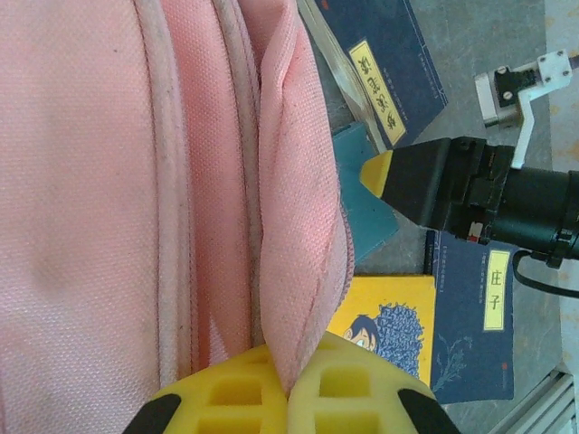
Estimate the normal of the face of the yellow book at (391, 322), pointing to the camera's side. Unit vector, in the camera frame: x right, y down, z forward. (0.56, -0.01, -0.83)
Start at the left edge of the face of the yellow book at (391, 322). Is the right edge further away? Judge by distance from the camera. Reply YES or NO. YES
